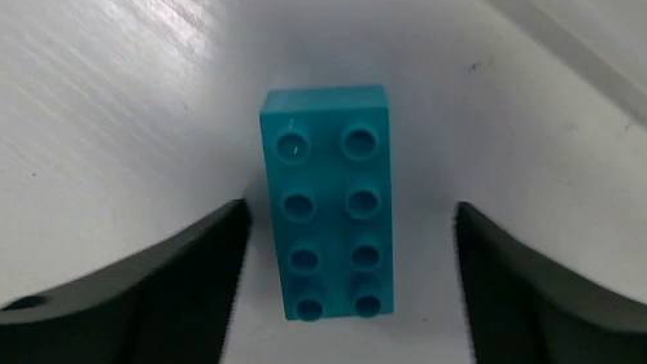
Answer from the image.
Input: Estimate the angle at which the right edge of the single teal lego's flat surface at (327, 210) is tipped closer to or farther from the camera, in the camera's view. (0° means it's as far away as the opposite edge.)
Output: Closer to the camera by 2°
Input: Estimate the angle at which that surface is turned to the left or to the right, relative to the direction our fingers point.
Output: To the right by 4°
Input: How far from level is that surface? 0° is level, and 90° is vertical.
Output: 1°
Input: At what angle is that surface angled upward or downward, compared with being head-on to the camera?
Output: Downward by 29°
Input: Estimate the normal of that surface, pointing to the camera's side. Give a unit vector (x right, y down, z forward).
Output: x=-0.04, y=0.43, z=-0.90
